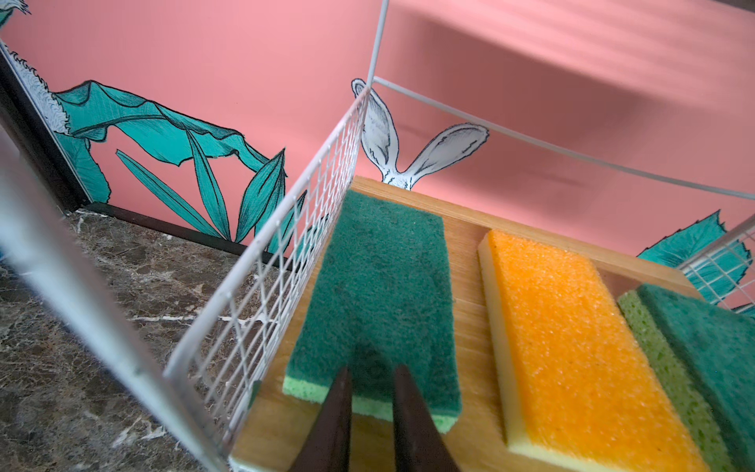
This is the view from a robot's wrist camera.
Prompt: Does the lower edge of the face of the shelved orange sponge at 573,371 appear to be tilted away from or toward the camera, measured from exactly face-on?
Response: toward the camera

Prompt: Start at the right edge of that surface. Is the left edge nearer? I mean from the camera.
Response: yes

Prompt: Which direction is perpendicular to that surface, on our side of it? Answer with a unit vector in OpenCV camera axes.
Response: (0.18, -0.70, -0.69)

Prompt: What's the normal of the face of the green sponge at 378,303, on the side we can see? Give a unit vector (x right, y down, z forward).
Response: (0.20, -0.69, -0.69)

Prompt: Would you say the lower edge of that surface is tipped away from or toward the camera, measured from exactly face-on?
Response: toward the camera

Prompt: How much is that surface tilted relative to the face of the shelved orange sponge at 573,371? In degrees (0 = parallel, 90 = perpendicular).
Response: 1°

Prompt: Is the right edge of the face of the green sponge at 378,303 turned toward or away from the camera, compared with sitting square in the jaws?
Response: away from the camera

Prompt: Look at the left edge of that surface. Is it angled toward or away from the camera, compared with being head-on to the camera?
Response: toward the camera

